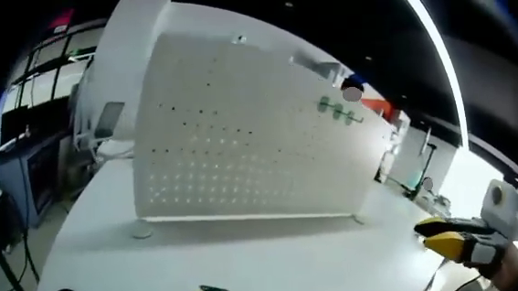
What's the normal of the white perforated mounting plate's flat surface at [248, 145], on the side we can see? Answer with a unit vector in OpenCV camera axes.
(0.40, 0.25, -0.88)

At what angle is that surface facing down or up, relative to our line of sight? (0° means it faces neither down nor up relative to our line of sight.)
Down by 15°

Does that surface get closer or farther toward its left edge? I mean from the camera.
Closer

